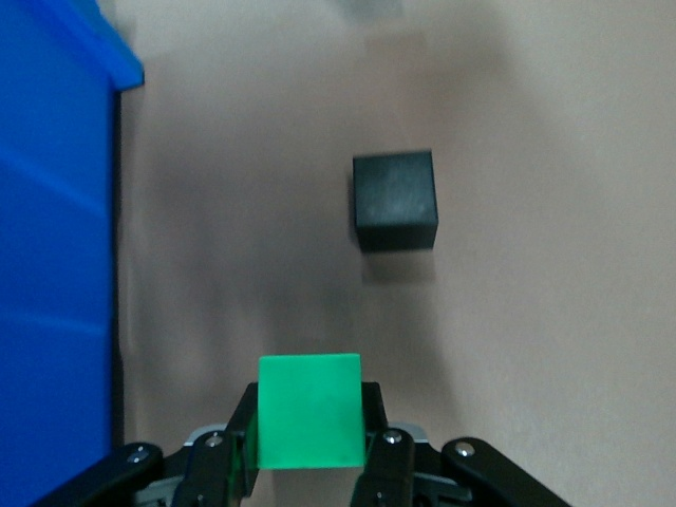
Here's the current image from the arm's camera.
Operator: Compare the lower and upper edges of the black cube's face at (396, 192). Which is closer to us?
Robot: The lower edge
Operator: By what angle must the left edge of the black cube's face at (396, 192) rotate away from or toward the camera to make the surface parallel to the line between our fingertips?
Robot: Turn it 11 degrees toward the camera
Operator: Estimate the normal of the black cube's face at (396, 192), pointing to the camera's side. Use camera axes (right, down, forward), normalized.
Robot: (-0.19, -0.27, -0.94)
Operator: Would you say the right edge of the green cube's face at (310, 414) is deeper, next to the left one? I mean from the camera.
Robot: No
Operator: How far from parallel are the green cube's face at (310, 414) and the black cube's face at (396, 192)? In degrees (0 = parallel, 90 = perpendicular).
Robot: 6 degrees
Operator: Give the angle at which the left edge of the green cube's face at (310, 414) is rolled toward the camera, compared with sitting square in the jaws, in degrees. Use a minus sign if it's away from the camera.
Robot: -5
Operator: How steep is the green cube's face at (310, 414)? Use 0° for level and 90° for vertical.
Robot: 4 degrees
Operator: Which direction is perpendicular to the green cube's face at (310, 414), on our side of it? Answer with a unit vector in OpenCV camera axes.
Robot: (-0.09, -0.33, -0.94)
